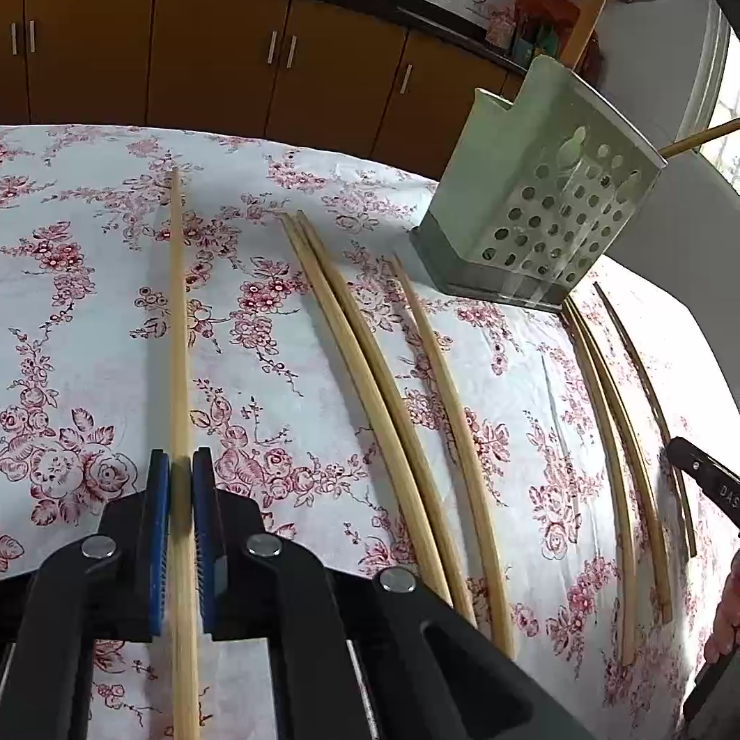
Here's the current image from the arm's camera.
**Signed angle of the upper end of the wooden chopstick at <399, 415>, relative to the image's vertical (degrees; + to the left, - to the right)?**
22

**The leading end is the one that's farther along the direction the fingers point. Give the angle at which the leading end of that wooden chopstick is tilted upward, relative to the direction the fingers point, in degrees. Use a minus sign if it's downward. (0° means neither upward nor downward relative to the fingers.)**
38

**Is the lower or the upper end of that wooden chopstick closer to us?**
The lower end.

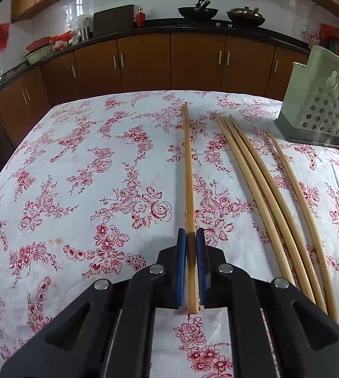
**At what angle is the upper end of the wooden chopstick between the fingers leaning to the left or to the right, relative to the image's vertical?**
2 degrees to the left.

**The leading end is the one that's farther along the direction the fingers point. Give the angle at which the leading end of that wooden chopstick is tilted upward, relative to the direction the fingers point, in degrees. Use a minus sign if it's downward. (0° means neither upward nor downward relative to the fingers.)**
36

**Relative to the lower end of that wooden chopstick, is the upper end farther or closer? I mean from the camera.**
Farther.

